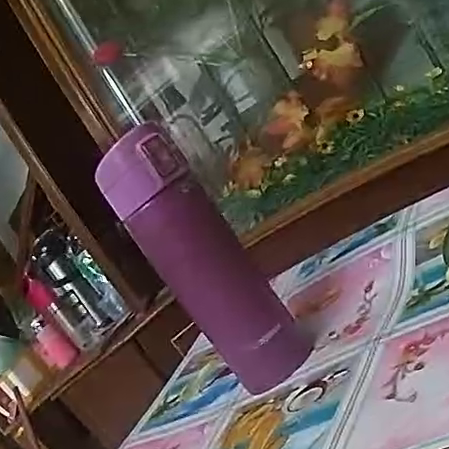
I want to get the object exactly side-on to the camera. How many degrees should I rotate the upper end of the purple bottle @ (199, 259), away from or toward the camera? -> turn it 7 degrees away from the camera
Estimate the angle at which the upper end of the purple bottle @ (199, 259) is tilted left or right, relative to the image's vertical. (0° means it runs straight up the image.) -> 36 degrees left
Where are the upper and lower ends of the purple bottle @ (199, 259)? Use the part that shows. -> (115, 141) and (288, 377)
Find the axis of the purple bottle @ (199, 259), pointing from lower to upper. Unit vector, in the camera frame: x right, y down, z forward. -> x=-0.58, y=-0.81, z=-0.10
